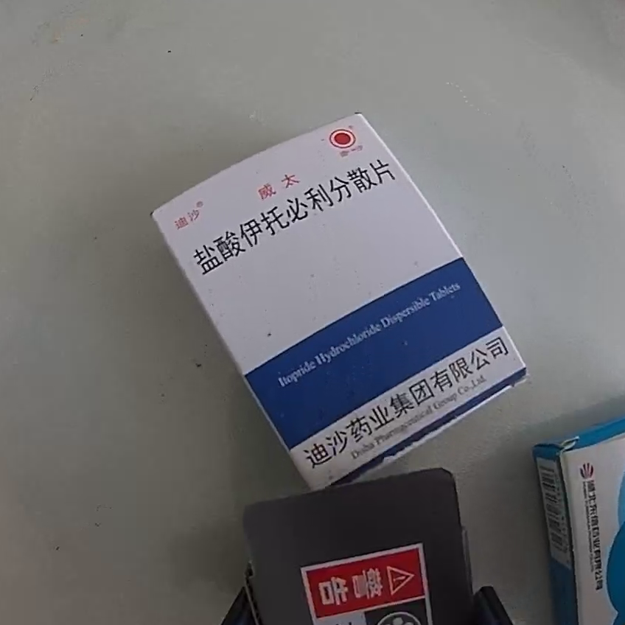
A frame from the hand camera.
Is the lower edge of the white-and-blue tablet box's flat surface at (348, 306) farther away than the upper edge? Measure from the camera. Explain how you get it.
Normal (right, down, forward): (0.01, -0.23, -0.97)
Result: no
